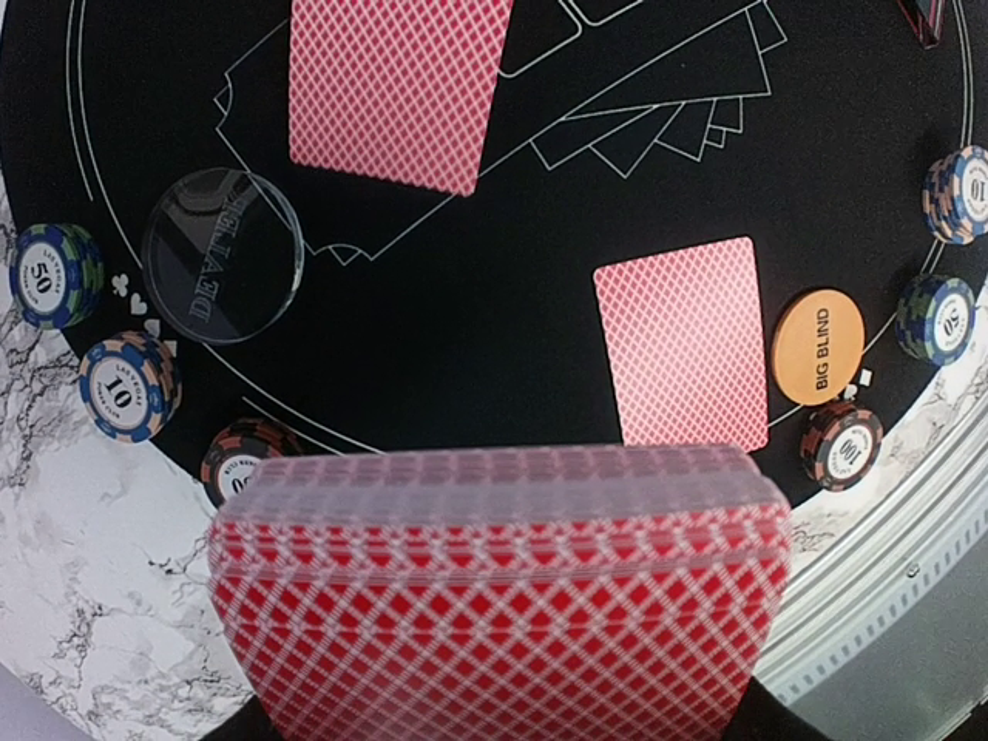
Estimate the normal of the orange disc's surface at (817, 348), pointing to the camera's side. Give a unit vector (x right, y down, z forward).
(0.04, 0.29, -0.96)
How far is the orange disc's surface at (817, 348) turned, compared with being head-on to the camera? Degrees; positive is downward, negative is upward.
18
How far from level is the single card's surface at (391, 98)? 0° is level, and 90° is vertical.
8 degrees.
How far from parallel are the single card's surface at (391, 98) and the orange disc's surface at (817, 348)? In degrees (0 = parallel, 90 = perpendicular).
8 degrees.
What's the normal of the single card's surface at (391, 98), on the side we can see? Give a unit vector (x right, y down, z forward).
(-0.01, 0.41, -0.91)
